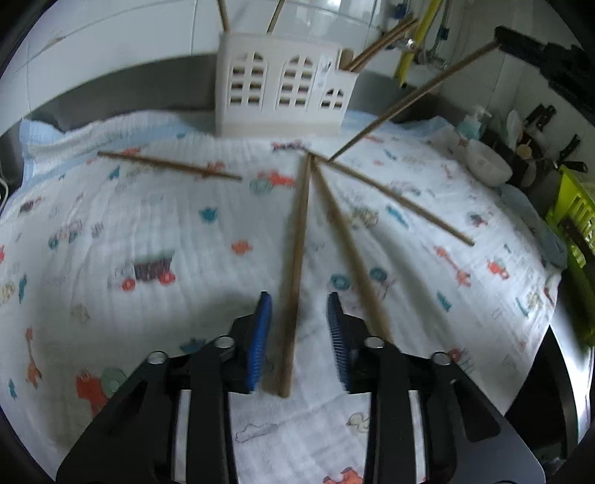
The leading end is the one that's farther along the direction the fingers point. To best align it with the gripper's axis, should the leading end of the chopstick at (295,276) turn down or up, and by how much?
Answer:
turn it 33° down
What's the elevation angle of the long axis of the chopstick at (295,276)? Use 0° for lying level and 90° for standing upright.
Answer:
0°
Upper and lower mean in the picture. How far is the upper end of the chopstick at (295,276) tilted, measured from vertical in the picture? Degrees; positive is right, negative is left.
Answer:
6
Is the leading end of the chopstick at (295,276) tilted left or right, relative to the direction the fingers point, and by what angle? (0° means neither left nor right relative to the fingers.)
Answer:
5° right
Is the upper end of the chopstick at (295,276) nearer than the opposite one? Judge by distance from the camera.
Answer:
nope
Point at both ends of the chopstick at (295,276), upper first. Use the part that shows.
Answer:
(308,153) and (283,397)
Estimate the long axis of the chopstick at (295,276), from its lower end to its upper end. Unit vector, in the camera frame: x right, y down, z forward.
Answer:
x=0.08, y=-0.75, z=0.66
